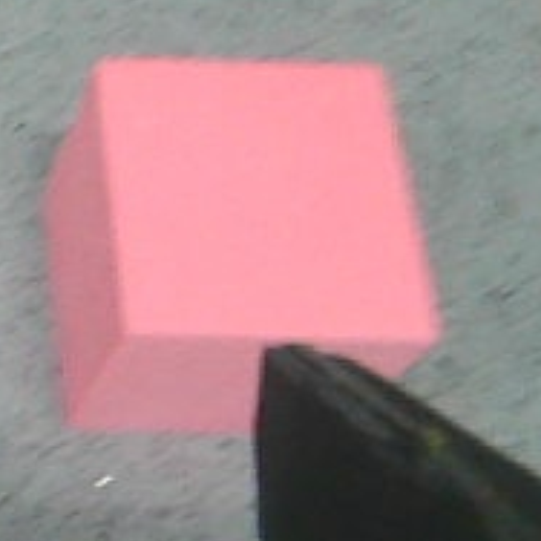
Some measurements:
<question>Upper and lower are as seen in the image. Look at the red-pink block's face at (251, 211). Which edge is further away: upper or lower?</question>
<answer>the upper edge</answer>
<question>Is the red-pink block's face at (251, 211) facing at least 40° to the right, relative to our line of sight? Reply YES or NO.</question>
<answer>NO</answer>
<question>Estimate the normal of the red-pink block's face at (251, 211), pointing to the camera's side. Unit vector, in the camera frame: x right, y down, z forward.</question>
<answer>x=0.31, y=-0.40, z=-0.87</answer>
